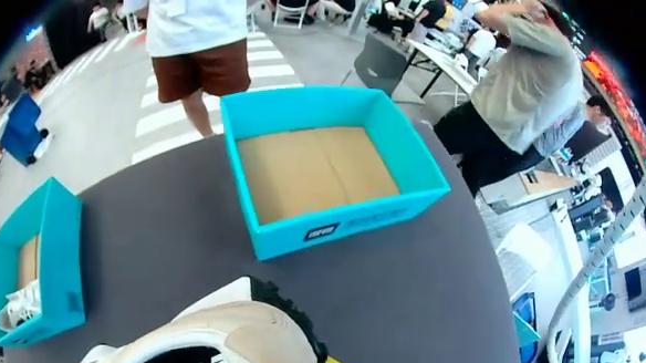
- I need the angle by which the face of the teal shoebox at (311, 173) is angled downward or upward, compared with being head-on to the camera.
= 36° up
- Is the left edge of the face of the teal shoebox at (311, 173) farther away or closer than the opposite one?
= closer
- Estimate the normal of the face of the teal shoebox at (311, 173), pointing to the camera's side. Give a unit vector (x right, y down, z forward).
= [0.24, -0.54, -0.80]
